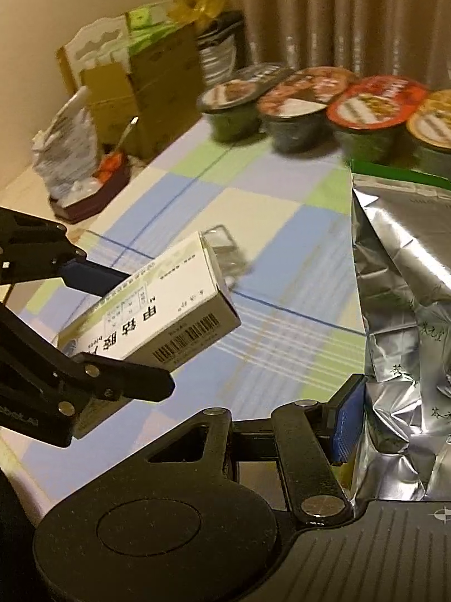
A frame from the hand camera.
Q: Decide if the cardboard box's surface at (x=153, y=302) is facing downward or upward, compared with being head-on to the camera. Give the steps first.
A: Normal (right, down, forward): (-0.50, -0.65, -0.58)
Result: upward
